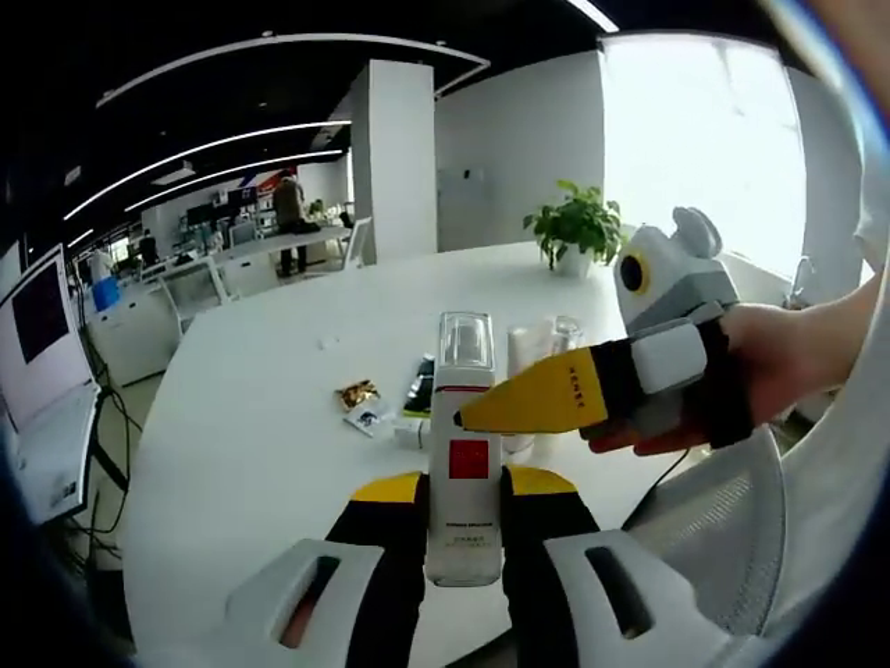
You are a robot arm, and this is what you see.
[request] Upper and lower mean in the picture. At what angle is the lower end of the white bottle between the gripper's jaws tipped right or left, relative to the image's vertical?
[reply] 1° right.
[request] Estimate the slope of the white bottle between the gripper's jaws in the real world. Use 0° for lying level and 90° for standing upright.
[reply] 31°.
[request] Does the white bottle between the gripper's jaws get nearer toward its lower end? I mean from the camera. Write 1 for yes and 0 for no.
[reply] 1
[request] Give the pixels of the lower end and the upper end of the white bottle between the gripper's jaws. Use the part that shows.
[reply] column 463, row 587 and column 460, row 312
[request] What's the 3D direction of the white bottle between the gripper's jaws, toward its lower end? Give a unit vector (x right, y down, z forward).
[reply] (-0.01, 0.86, -0.51)
